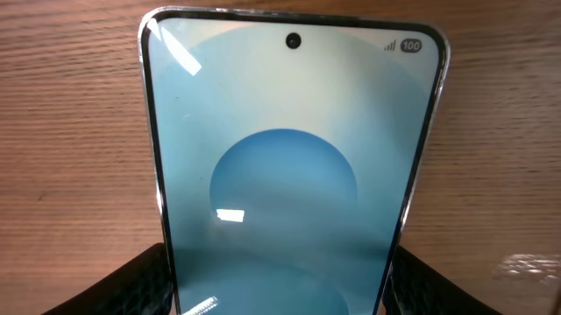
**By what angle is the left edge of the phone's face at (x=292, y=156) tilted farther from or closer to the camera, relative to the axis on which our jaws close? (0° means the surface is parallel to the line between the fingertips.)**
farther by 1°

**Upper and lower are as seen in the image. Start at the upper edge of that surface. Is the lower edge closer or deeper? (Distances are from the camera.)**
deeper

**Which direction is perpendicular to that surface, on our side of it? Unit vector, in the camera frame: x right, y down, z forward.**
(-0.02, 0.36, -0.93)

